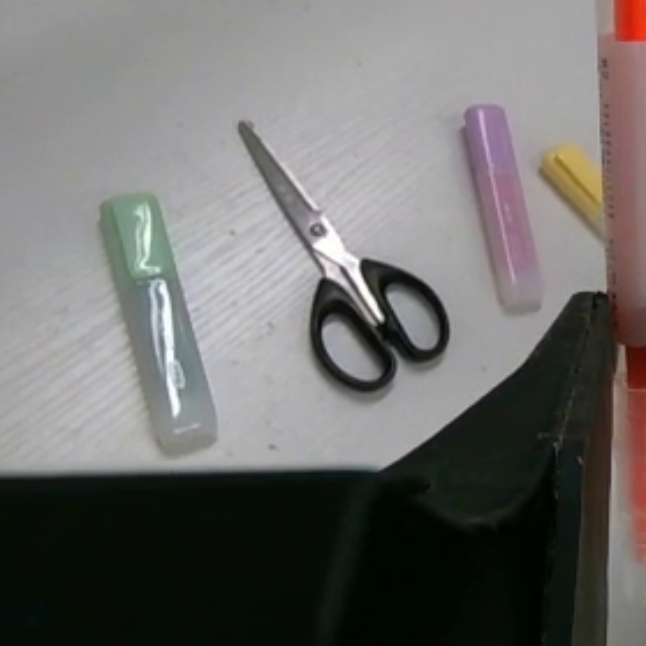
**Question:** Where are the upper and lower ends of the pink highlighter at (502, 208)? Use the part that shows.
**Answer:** (478, 104) and (527, 311)

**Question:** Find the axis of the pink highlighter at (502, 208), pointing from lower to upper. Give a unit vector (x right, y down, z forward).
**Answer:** [-0.18, -0.96, 0.23]

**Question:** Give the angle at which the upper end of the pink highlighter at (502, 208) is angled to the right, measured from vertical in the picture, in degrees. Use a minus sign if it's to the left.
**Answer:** -14

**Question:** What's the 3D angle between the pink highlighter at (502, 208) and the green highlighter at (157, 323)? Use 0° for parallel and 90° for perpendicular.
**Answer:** 6°

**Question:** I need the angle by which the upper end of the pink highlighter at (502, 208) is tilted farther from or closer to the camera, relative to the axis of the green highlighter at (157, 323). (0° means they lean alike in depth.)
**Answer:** 1° farther from the camera

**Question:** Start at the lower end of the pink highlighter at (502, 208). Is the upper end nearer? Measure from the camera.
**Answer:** no

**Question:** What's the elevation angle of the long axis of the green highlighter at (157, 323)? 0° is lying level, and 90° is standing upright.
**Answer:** 5°

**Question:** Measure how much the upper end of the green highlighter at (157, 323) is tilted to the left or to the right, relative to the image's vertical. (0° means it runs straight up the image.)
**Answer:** 15° to the left

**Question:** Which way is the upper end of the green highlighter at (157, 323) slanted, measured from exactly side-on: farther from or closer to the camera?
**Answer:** farther from the camera

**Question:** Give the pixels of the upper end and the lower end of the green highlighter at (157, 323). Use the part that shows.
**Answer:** (124, 194) and (190, 451)

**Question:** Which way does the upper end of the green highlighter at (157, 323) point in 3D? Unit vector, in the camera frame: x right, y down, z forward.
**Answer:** [-0.28, -0.93, 0.24]

